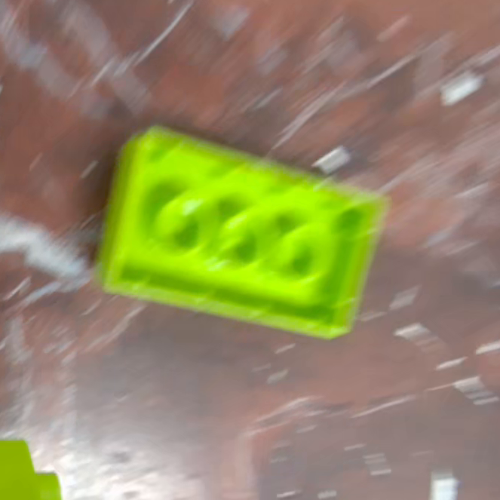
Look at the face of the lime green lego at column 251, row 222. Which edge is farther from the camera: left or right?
The right edge.

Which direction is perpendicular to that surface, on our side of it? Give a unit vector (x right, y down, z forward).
(0.57, 0.20, -0.79)

